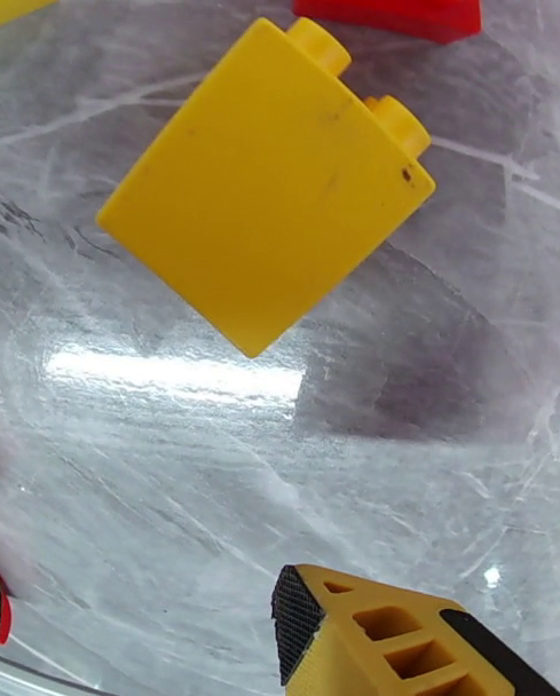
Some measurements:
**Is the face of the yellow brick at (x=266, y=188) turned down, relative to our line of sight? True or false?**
True.

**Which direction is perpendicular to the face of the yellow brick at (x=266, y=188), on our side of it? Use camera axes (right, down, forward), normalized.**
[-0.05, 0.47, -0.88]

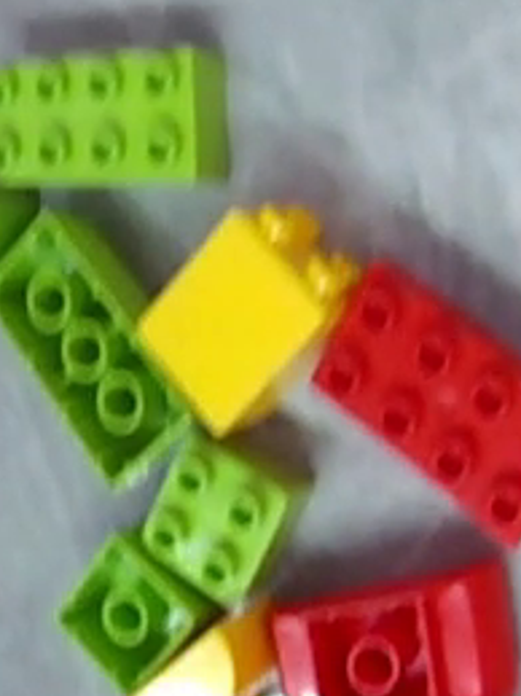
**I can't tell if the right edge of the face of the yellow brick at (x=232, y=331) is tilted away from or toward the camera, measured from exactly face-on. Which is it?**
Toward.

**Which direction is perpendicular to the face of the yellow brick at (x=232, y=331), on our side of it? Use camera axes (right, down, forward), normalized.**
[-0.39, 0.09, -0.91]

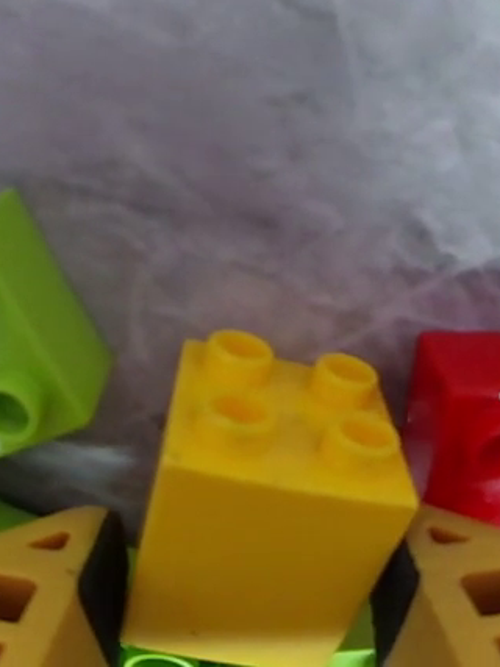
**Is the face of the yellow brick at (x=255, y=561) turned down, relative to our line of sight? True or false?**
True.

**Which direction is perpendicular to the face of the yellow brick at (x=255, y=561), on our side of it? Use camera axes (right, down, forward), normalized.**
[0.01, 0.43, -0.90]

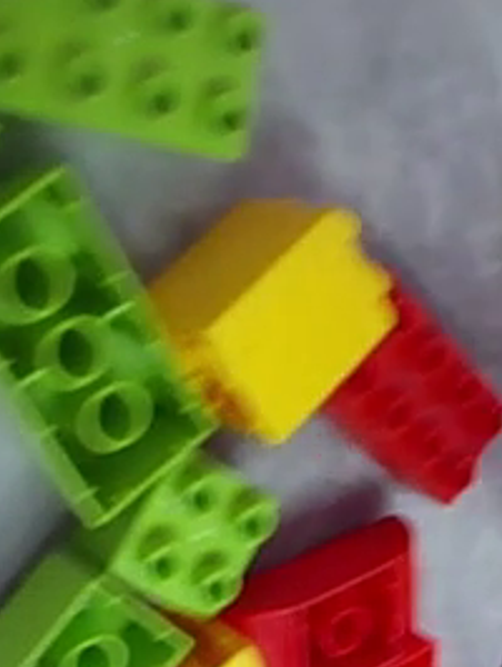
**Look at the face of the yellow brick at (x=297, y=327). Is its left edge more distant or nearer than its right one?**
Nearer.

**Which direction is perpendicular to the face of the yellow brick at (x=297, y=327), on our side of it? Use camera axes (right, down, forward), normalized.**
[0.58, 0.17, -0.79]

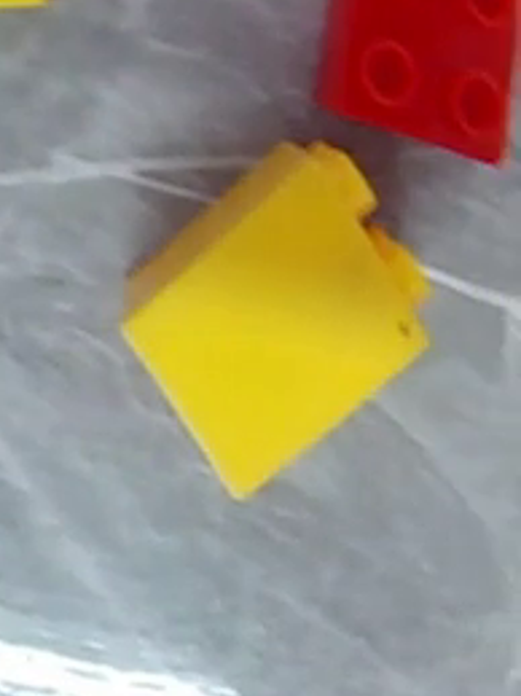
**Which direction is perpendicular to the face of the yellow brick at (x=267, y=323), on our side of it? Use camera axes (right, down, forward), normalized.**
[0.10, 0.23, -0.97]

